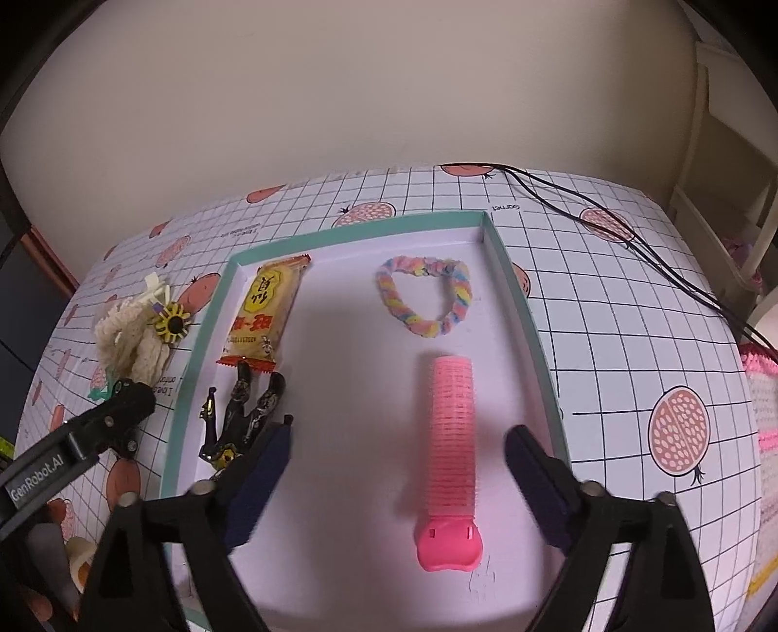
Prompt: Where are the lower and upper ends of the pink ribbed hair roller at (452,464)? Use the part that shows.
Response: (445,571) and (453,356)

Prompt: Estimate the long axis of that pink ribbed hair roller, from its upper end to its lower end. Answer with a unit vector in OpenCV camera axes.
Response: x=-0.11, y=0.77, z=-0.63

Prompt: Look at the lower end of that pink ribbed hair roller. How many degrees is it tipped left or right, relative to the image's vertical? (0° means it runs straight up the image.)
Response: left by 2 degrees

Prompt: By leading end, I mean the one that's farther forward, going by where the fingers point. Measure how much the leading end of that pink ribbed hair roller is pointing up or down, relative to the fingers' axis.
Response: up by 41 degrees

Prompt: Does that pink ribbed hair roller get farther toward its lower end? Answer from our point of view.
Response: no

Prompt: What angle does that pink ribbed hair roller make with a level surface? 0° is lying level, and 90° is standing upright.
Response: 2 degrees

